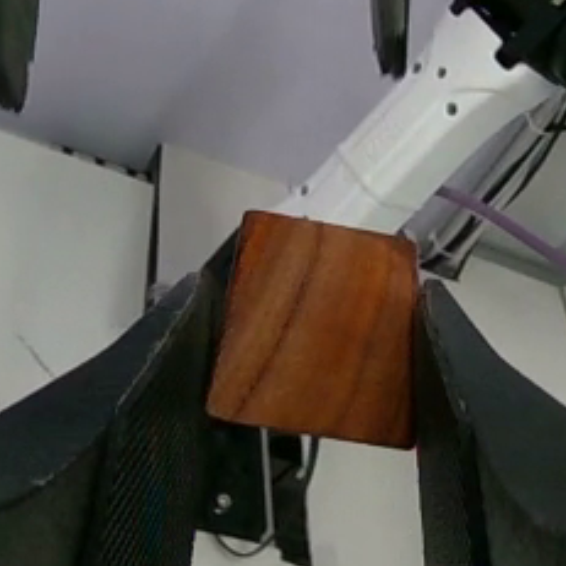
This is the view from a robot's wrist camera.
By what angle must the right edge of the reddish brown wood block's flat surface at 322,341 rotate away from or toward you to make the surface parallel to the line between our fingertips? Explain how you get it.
Normal (right, down, forward): (0.12, -0.60, -0.79)
Line between the fingertips: (1.00, 0.02, -0.07)
Result: Turn it toward me by 10 degrees

